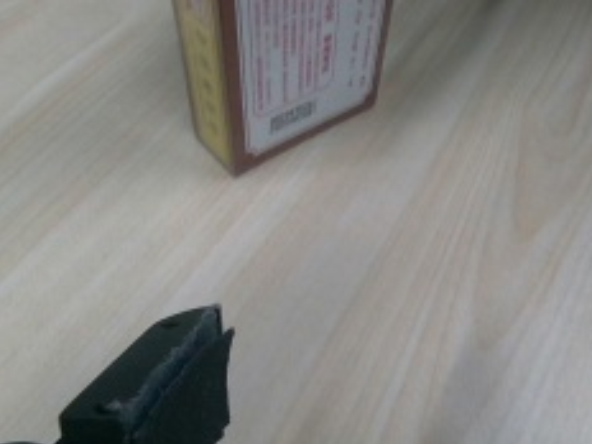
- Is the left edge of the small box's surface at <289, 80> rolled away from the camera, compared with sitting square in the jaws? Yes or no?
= no
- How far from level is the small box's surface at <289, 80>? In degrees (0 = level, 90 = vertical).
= 84 degrees
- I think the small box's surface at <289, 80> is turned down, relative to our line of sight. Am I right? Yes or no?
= yes
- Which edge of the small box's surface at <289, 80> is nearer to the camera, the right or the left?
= the left edge
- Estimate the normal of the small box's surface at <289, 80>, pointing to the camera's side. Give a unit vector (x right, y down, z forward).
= [0.60, 0.58, -0.55]
